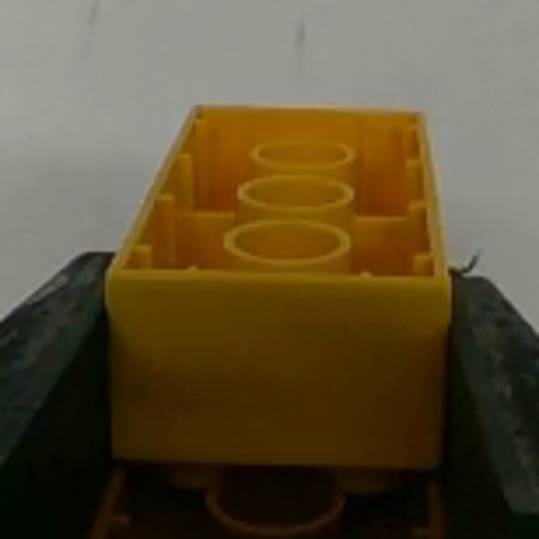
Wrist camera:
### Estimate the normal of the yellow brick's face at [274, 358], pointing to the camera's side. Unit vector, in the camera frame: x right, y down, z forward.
(-0.09, 0.29, -0.95)

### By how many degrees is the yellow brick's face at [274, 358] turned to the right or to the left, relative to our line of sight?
5° left

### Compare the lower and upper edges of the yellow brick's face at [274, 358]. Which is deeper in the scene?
lower

